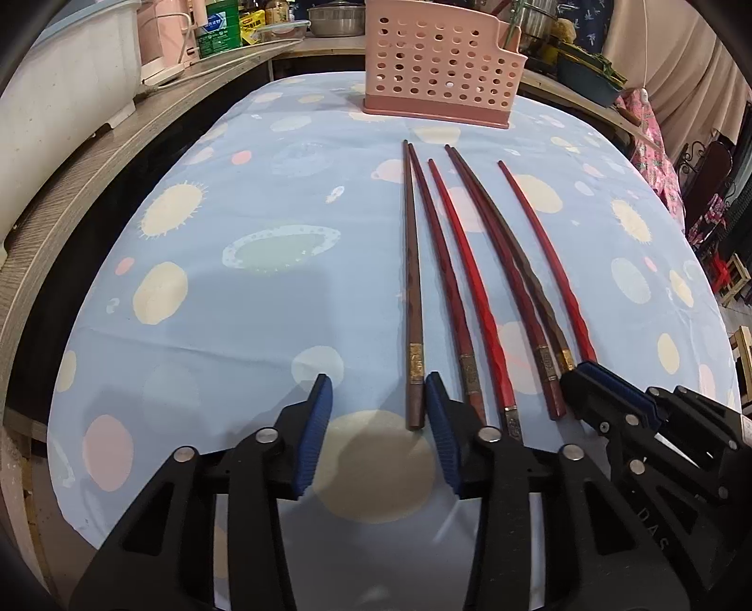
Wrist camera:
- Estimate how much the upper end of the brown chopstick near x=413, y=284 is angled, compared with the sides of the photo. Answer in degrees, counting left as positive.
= 2
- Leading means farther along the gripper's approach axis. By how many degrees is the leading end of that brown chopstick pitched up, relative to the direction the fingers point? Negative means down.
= 44
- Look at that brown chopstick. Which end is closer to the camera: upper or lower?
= The lower end
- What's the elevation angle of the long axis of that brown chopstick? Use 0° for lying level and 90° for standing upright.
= 0°
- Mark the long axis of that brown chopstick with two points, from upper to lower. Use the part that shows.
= x=404, y=140 and x=415, y=429
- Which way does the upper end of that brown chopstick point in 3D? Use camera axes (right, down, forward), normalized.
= [0.04, -0.86, 0.51]
